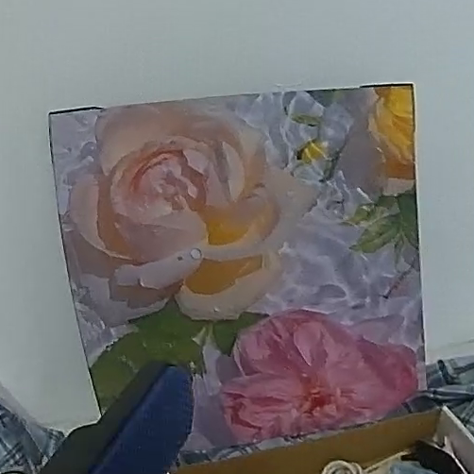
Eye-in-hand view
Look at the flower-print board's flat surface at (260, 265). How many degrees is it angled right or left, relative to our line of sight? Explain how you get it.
Normal (right, down, forward): [0.05, 0.19, -0.98]
Result: 5° right
